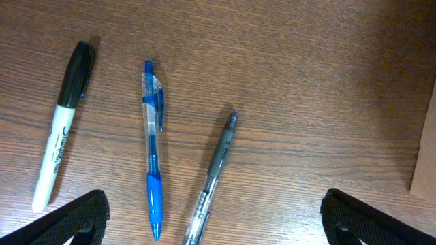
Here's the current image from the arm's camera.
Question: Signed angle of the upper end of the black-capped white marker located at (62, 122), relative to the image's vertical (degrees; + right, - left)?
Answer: 16

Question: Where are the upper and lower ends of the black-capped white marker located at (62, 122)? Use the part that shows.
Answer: (85, 42) and (36, 211)

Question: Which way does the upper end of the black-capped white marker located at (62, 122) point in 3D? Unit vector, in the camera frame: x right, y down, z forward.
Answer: [0.31, -0.95, -0.05]

